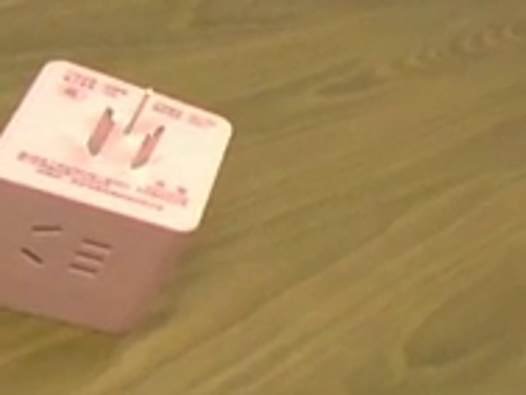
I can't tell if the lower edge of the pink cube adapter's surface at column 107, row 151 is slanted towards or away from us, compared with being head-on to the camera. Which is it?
Towards.

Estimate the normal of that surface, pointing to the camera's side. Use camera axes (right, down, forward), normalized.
x=0.35, y=-0.63, z=-0.69

